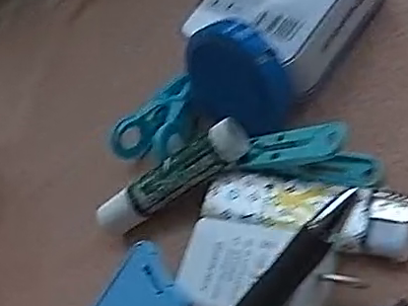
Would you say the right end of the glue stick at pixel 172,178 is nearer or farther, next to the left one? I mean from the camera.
nearer

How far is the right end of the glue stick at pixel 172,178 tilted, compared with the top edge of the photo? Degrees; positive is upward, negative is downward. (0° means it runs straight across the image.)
34

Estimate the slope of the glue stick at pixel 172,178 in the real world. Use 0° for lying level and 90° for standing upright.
8 degrees

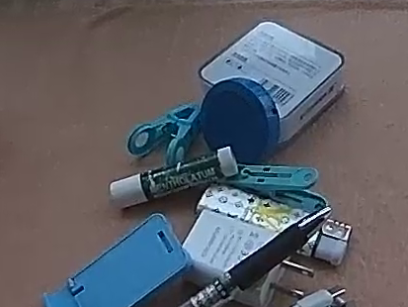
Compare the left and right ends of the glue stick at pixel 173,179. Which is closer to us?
right

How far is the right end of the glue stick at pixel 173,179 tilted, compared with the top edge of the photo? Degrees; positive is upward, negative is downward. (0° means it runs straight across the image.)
15

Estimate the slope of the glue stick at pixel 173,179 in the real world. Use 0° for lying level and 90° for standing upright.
8 degrees

